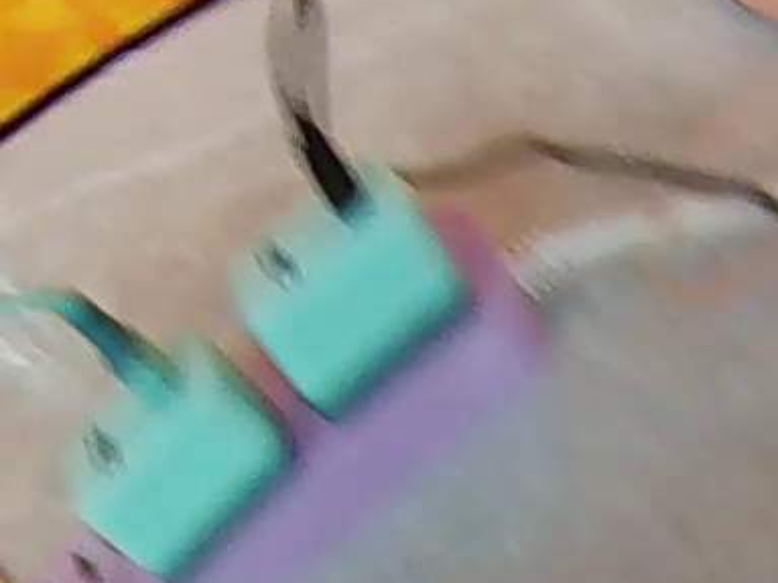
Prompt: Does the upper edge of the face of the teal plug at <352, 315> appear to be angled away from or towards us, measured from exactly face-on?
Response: towards

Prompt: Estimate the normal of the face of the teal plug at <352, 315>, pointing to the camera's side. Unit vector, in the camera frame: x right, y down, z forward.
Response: (0.36, 0.55, -0.76)

